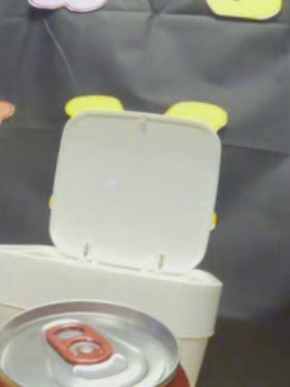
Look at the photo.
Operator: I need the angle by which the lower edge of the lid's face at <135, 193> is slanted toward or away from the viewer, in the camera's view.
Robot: 5 degrees toward the viewer.
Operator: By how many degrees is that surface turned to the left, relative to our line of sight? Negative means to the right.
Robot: 7
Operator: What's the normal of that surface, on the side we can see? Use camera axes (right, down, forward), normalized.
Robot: x=-0.10, y=-0.08, z=-0.99
